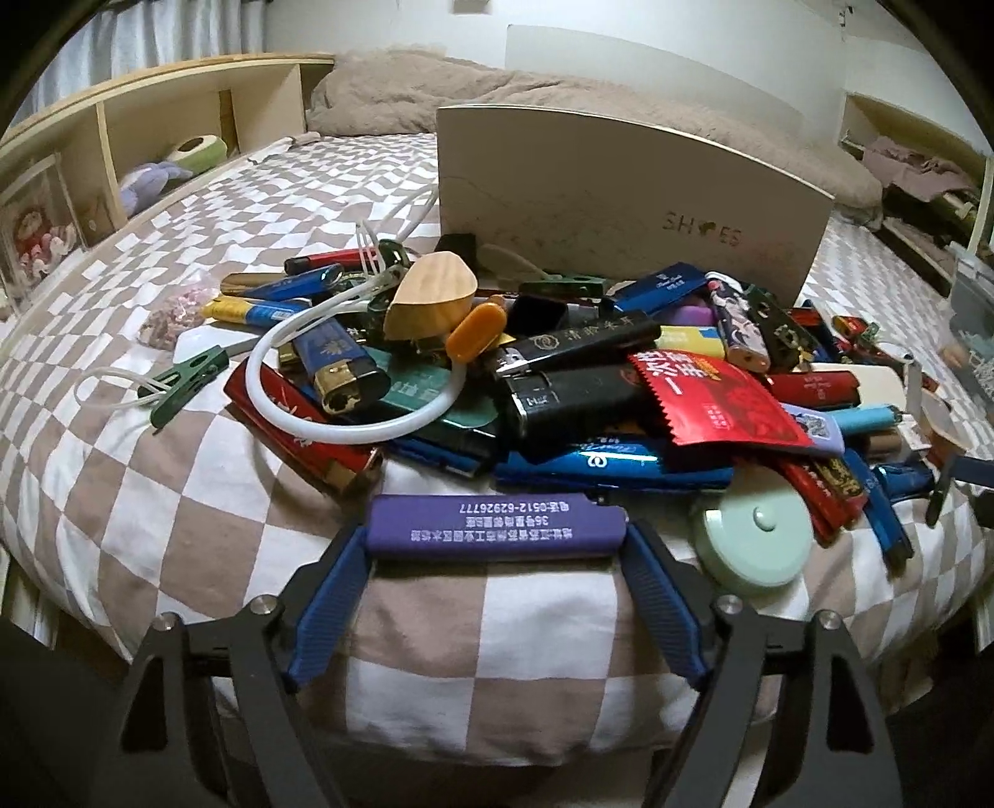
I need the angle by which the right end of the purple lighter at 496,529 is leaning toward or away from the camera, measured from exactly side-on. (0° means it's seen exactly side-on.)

Away from the camera by 4 degrees.

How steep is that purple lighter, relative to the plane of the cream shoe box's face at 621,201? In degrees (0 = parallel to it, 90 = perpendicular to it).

3 degrees.

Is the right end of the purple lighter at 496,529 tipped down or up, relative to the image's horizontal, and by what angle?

0 degrees.

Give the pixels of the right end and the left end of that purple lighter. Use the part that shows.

627,525 and 365,525

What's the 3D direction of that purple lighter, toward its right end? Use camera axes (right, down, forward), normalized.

x=1.00, y=0.02, z=0.05

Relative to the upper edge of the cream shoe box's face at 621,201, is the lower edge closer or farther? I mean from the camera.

Farther.

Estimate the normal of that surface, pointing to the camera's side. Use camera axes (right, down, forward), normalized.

x=-0.03, y=0.71, z=-0.70

